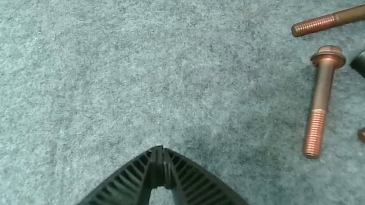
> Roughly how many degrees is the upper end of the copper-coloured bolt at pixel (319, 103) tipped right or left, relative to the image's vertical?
right by 10°
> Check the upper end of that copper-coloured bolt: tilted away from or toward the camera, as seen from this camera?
away
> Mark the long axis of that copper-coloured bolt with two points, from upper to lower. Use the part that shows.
(330, 46) and (309, 157)
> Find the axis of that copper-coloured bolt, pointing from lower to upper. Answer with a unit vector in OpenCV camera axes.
x=0.30, y=-0.91, z=0.29
